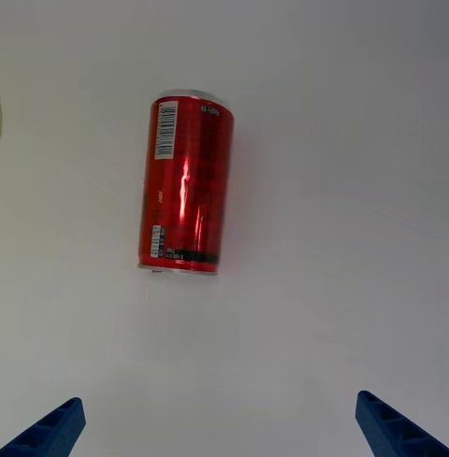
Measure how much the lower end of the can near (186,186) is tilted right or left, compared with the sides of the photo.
7° left
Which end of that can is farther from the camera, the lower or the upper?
upper
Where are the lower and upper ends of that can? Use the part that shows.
(176,272) and (198,90)
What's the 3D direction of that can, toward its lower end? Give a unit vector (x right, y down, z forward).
x=-0.13, y=0.99, z=-0.11
